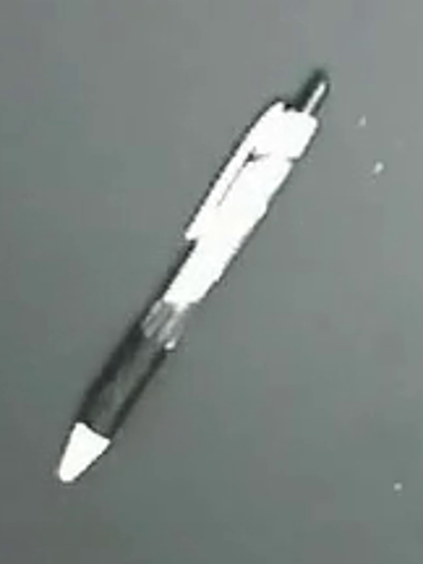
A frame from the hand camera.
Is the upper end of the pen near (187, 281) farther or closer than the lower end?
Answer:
closer
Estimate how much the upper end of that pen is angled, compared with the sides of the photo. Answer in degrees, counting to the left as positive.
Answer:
-32
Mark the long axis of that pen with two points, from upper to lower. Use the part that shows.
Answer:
(320, 72) and (60, 481)
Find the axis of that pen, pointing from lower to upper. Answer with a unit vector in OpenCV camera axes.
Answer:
[0.52, -0.79, -0.32]
